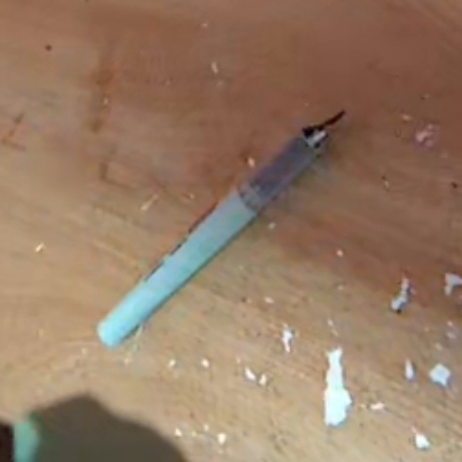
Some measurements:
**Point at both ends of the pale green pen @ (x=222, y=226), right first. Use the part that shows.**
(x=340, y=115) and (x=100, y=340)

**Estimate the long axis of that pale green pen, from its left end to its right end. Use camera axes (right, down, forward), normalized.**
[0.67, -0.56, -0.49]

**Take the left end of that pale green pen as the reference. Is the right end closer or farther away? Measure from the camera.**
Closer

